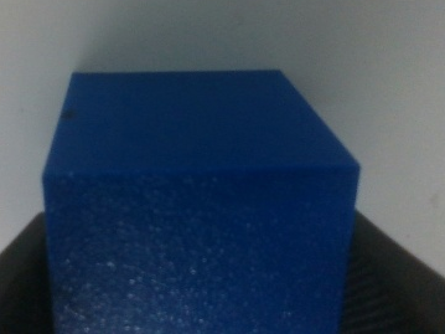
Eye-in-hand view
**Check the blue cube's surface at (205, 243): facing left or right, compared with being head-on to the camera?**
right

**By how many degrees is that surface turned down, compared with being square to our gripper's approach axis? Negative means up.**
-5

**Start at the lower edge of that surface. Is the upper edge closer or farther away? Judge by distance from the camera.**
closer

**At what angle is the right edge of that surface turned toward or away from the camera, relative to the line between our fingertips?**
6 deg away from the camera

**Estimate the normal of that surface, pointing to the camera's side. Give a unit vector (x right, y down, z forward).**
(0.19, 0.37, -0.91)

